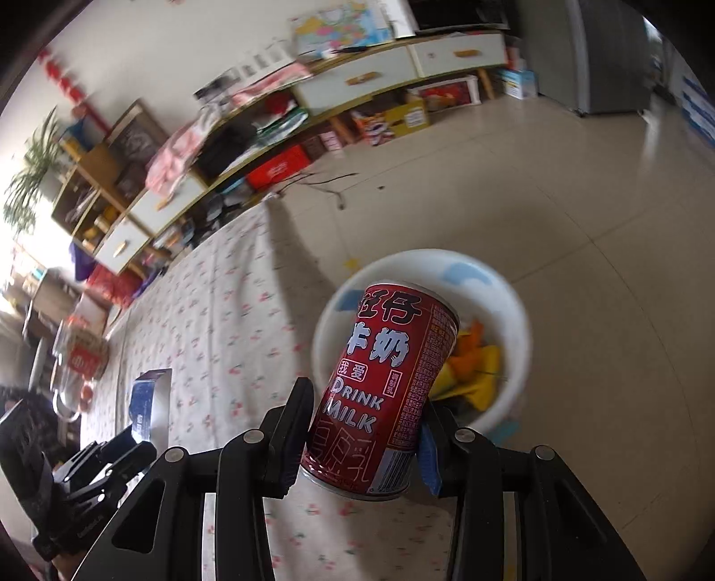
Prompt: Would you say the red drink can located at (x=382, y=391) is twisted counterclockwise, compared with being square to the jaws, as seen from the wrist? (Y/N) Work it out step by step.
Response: Ends: upper (x=415, y=285); lower (x=344, y=495)
Axis, lower to upper (right, down, forward): (0.34, -0.85, 0.41)
Fingers: (0.00, -0.17, 0.99)
Result: N

